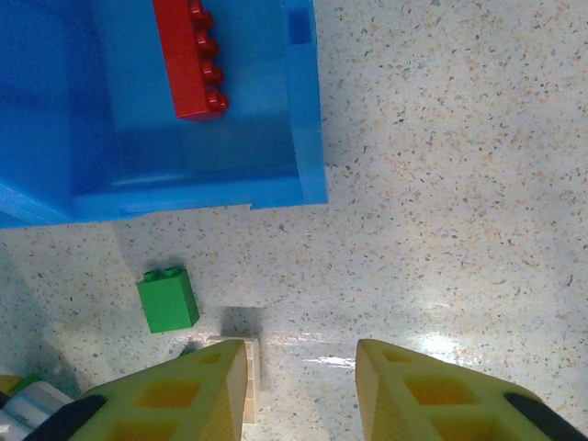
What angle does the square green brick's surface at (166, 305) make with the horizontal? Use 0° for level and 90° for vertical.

1 degree

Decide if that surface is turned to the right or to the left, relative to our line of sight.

left

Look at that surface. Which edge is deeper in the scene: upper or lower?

lower

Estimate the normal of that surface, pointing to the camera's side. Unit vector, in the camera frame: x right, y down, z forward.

[-0.10, 0.17, -0.98]

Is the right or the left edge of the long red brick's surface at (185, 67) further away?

left

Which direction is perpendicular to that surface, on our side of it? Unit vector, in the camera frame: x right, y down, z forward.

[-0.13, 0.18, -0.97]

